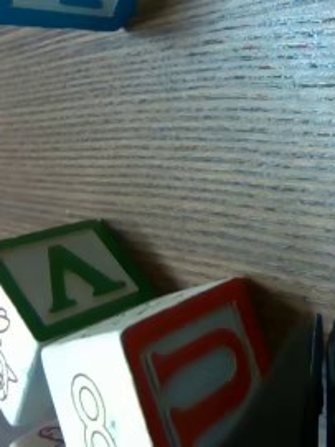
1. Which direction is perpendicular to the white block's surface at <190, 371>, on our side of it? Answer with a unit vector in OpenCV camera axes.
[0.56, -0.19, -0.81]
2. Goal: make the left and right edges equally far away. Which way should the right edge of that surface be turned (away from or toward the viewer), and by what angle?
turn it toward the viewer by 36°
